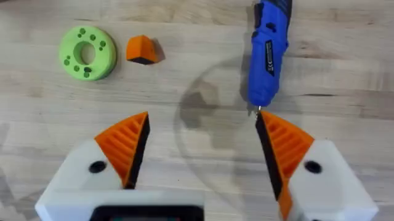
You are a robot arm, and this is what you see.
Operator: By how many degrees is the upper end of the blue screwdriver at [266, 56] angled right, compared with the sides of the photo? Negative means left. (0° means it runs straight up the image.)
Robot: 8
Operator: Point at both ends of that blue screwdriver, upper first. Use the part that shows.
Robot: [274, 0] and [259, 106]
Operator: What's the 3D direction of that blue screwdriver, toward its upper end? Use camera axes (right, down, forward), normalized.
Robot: x=0.12, y=-0.99, z=-0.08
